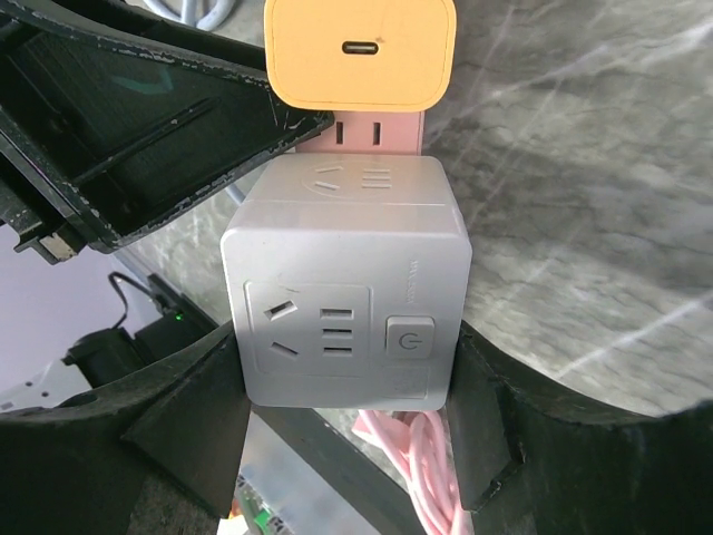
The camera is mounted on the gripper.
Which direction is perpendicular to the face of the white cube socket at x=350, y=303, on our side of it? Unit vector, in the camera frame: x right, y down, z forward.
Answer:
[-0.05, 0.49, -0.87]
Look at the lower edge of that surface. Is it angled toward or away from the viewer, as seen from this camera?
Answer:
away
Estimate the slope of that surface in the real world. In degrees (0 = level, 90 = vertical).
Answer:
41°
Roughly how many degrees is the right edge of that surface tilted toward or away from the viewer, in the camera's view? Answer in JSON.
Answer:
{"direction": "toward", "degrees": 4}
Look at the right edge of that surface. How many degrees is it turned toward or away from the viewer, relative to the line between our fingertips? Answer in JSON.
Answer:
{"direction": "toward", "degrees": 1}
